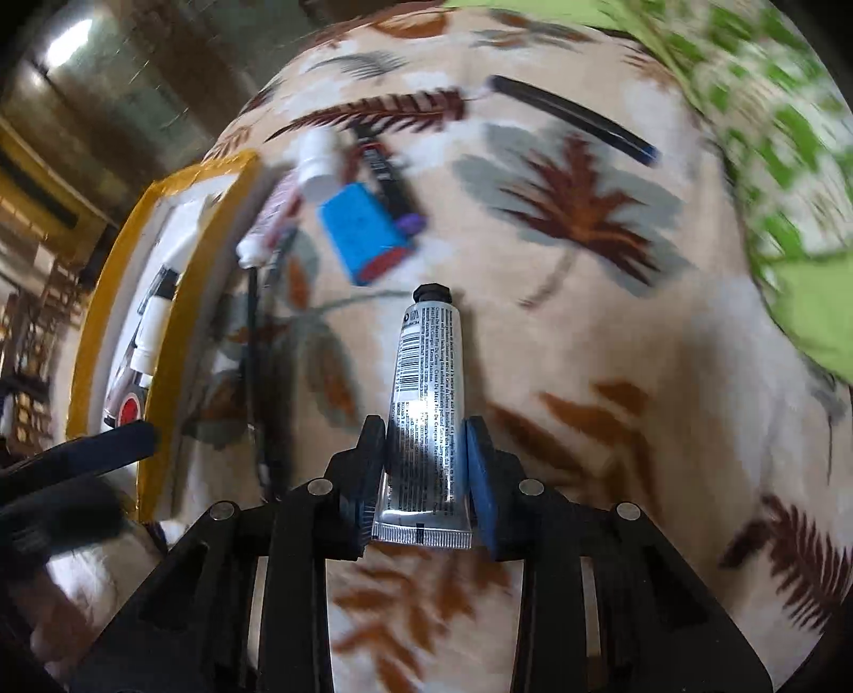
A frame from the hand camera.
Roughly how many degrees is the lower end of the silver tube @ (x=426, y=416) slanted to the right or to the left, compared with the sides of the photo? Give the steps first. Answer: Ends: lower (x=420, y=547); upper (x=432, y=284)
Result: To the left by 3 degrees
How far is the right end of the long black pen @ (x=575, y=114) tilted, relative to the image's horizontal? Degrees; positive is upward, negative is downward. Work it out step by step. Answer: Ends: right (x=656, y=161); left (x=488, y=80)
Result: -26
